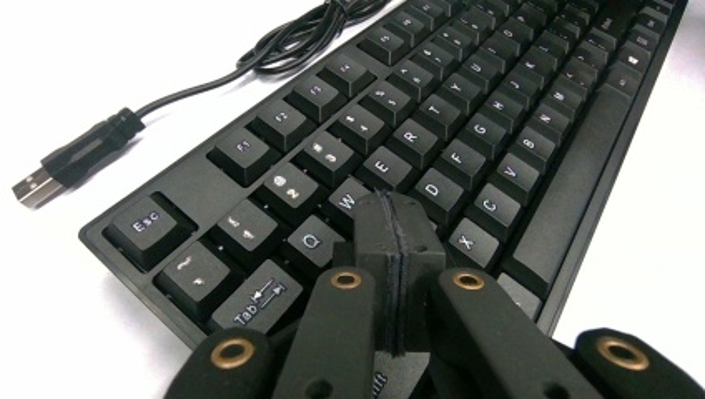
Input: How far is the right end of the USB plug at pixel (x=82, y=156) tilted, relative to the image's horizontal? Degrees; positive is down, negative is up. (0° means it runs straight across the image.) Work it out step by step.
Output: Ends: right (x=134, y=115); left (x=22, y=202)
Result: -38
